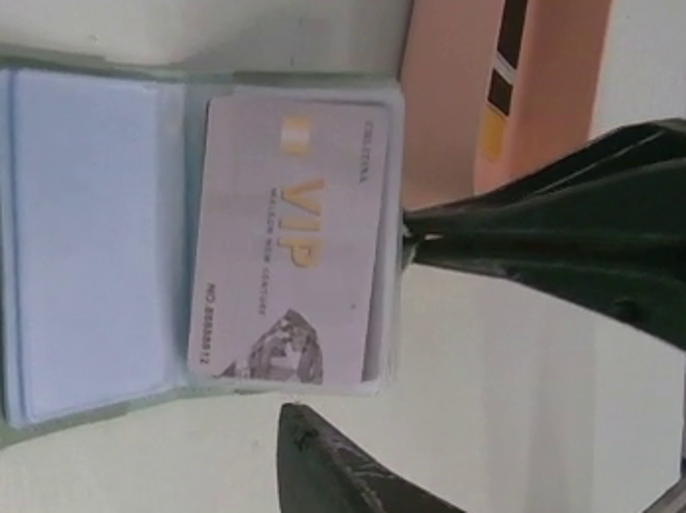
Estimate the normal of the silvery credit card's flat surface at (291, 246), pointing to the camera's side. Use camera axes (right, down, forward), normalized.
x=0.17, y=-0.05, z=-0.98

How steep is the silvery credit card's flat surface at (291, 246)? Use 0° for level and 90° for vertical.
46°.

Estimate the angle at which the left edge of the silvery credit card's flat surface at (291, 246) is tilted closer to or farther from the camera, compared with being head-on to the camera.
Closer to the camera by 6°.

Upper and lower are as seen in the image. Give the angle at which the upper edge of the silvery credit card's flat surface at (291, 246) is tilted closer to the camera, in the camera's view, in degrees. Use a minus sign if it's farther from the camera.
-4

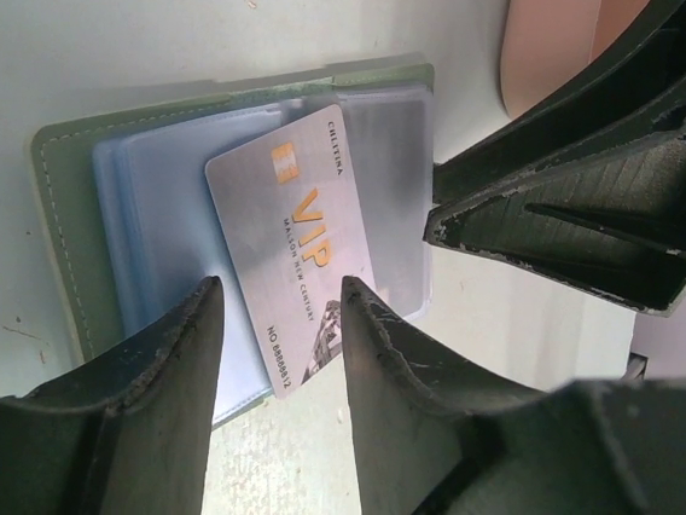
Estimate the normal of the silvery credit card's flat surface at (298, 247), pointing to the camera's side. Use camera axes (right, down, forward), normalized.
x=0.70, y=0.22, z=-0.68

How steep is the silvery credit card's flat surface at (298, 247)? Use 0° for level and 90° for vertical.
4°.

